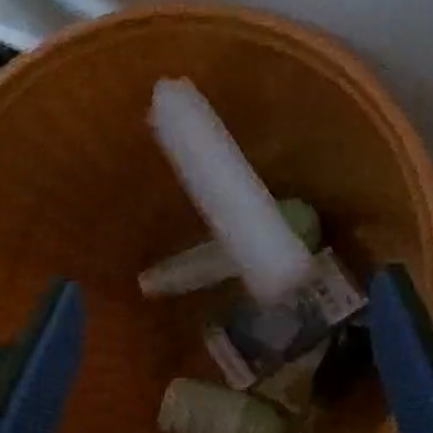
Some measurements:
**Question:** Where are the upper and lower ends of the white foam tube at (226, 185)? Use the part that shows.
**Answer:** (160, 80) and (292, 290)

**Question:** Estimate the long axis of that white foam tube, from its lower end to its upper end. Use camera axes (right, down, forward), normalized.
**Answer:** x=-0.50, y=-0.82, z=0.26

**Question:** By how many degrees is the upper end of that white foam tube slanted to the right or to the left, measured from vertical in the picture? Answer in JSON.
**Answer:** {"direction": "left", "degrees": 32}

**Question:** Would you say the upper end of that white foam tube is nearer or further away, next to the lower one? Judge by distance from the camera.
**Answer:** further away

